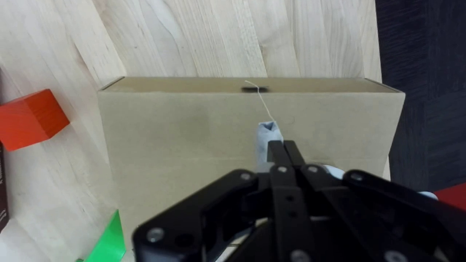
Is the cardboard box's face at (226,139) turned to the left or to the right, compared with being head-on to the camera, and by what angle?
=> to the right by 4°
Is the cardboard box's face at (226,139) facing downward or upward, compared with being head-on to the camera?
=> downward
